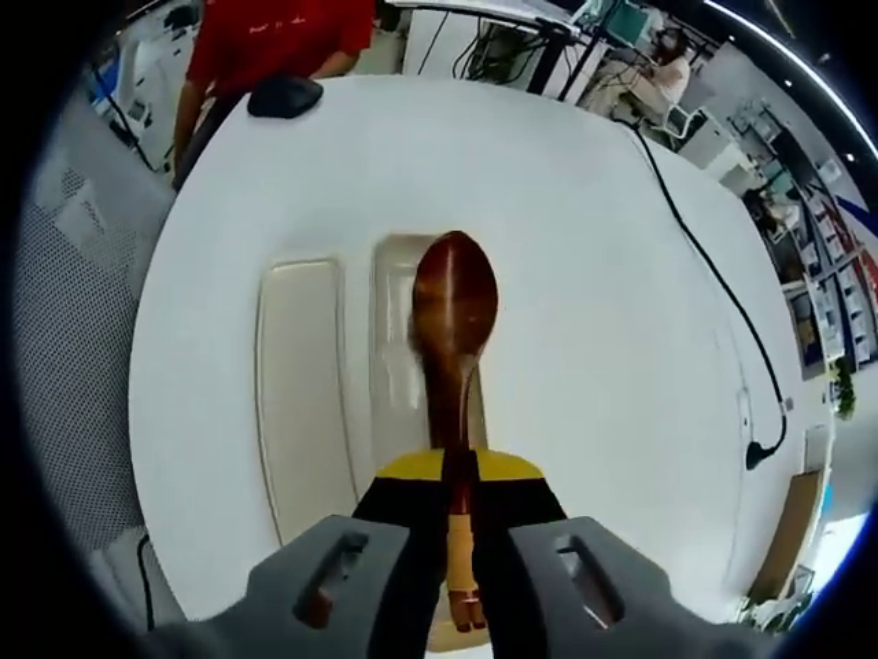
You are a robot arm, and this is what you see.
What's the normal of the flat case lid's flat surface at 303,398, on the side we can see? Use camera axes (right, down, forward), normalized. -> x=0.15, y=-0.31, z=-0.94
